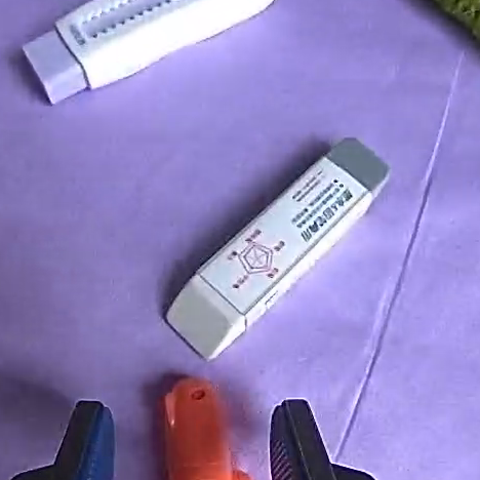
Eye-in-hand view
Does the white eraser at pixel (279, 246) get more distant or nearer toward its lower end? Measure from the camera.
Nearer
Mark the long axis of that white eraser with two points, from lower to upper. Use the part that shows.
(187, 342) and (370, 150)
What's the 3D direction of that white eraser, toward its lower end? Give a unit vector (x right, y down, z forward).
(-0.67, 0.68, -0.29)
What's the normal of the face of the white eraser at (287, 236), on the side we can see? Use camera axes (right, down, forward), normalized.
(0.00, -0.42, -0.91)
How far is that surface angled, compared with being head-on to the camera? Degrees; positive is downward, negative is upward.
-25
